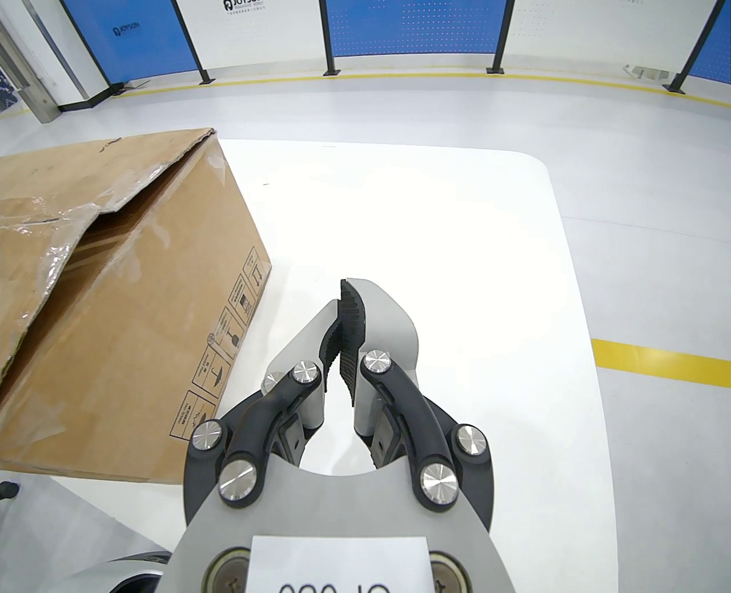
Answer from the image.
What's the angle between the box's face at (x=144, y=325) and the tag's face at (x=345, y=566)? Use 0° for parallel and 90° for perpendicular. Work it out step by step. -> Normal (right, down, forward): (0.99, 0.05, -0.11)
Other normal: (0.04, -0.84, -0.54)
Result: 87°
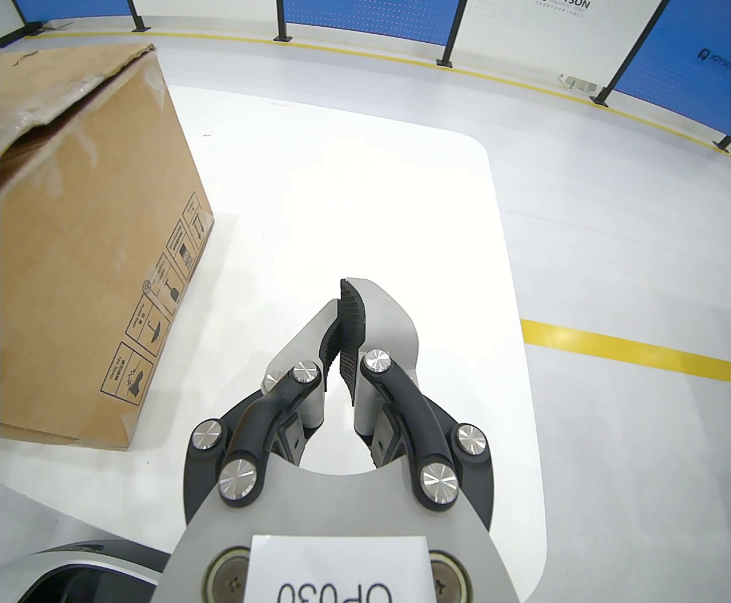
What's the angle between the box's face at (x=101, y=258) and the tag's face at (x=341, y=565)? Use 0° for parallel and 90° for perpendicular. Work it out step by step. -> Normal (right, down, forward): (0.99, 0.10, 0.13)
Other normal: (0.04, -0.82, -0.58)
Result: 84°
